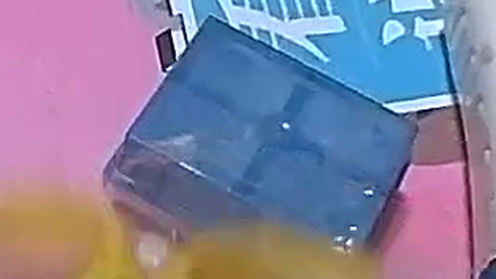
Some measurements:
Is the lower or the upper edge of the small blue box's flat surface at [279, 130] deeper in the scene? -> The upper edge.
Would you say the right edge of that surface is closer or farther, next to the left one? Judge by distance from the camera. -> Farther.
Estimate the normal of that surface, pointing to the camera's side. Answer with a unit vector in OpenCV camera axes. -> x=0.20, y=-0.40, z=-0.89
